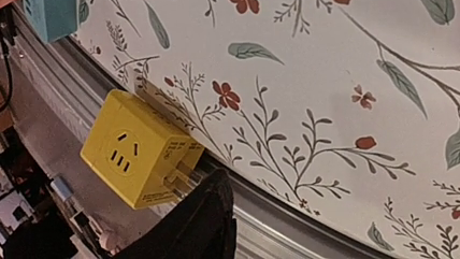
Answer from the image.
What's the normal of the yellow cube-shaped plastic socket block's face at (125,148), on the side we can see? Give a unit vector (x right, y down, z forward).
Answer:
x=-0.39, y=-0.04, z=-0.92
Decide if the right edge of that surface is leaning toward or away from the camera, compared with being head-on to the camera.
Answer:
Toward.
